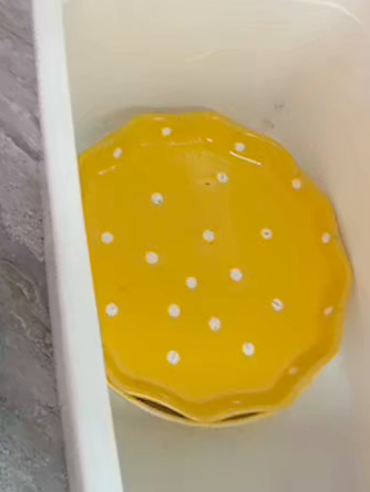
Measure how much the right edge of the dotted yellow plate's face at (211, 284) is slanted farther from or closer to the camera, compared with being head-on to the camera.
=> farther by 17 degrees
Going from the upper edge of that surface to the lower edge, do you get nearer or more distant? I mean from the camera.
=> nearer
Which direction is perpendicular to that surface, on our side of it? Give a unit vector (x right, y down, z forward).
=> x=0.24, y=-0.39, z=-0.89
